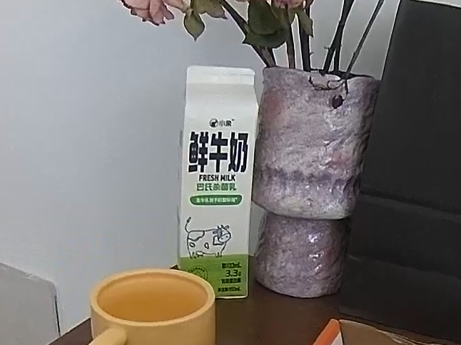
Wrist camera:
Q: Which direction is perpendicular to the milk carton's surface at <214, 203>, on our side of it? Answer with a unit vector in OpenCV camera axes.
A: [0.14, 0.20, -0.97]
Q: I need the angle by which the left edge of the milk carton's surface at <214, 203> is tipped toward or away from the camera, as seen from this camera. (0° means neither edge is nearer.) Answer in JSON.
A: {"direction": "toward", "degrees": 7}
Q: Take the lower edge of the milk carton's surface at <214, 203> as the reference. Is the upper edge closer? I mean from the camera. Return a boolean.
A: true
